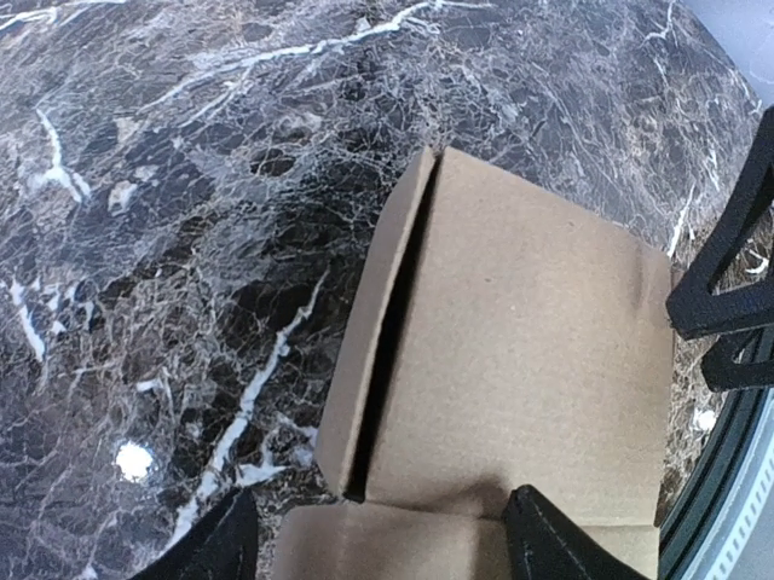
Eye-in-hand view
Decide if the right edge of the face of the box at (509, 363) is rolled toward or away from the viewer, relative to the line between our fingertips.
away

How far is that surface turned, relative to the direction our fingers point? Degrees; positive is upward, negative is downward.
38

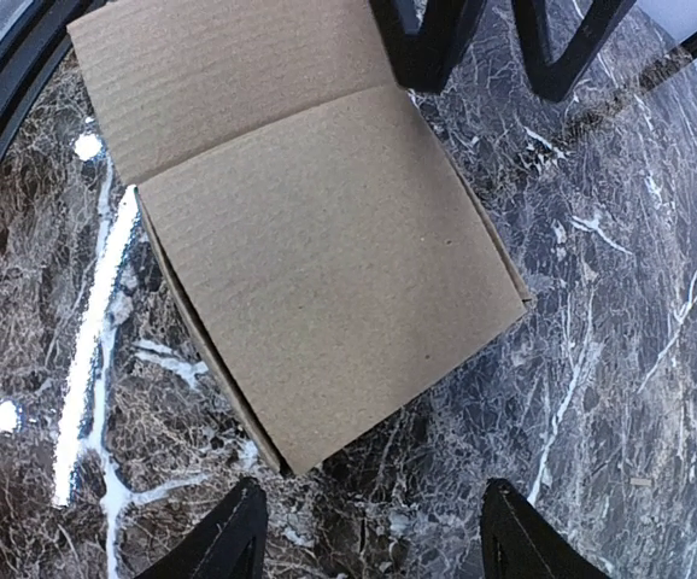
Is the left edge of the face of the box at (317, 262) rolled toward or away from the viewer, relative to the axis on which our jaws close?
toward

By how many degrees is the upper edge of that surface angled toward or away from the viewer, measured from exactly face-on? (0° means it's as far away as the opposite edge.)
away by 9 degrees

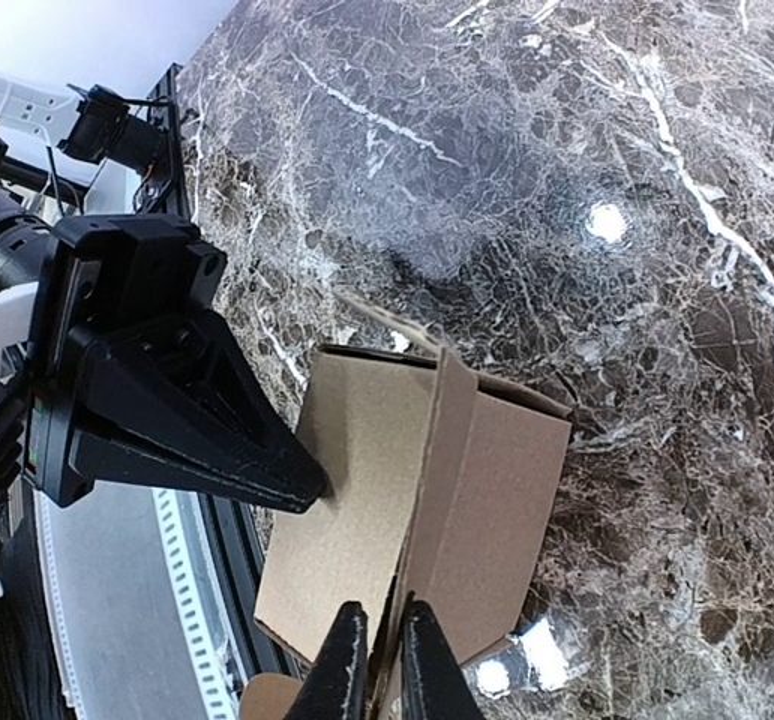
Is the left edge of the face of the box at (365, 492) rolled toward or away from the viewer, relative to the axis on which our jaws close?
away

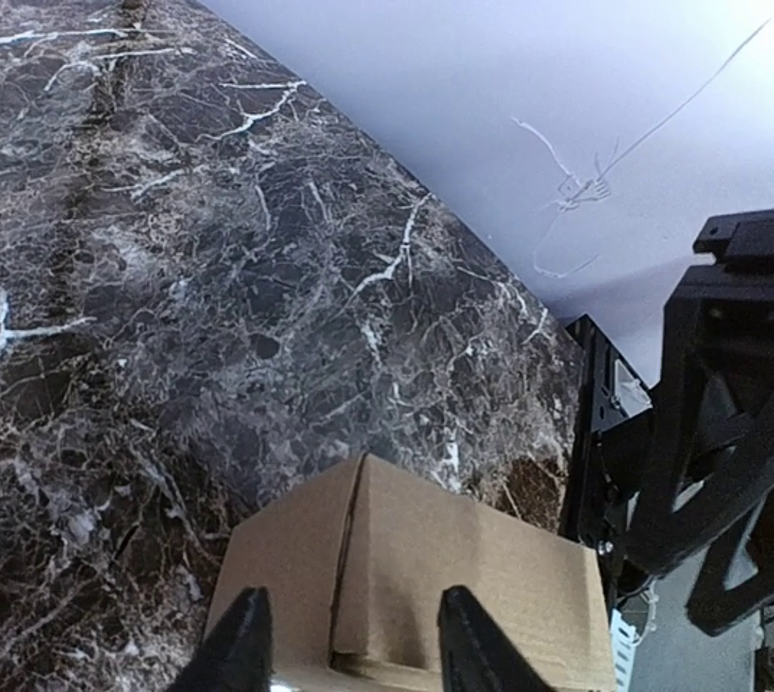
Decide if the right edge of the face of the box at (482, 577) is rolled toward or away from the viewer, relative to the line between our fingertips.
away

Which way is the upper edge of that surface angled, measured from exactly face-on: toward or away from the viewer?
away

